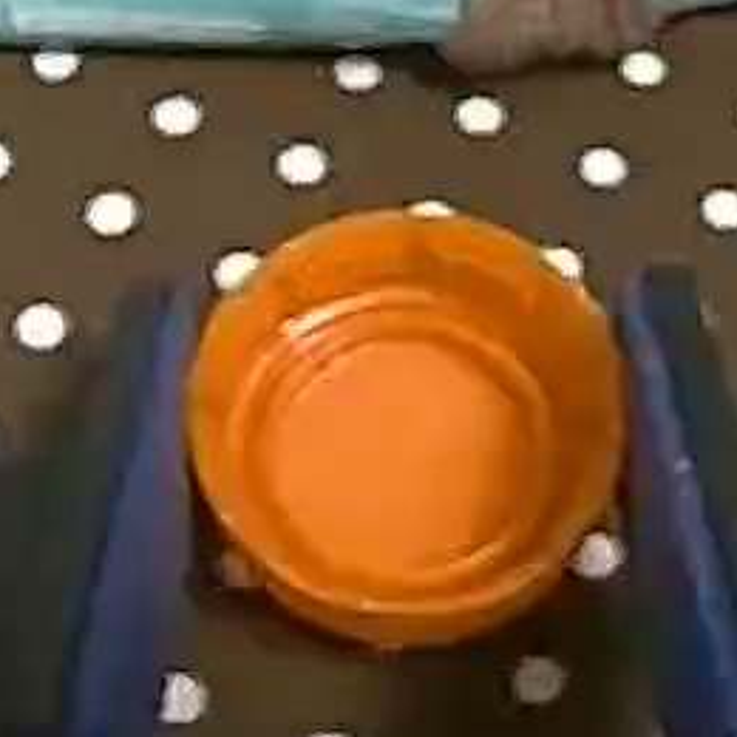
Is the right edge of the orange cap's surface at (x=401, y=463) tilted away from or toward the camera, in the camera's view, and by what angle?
Toward by 2°

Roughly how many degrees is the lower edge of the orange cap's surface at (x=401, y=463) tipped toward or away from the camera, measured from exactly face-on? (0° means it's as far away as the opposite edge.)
Away by 3°

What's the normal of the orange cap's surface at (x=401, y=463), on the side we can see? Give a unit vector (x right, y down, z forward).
[-0.05, -0.01, -1.00]

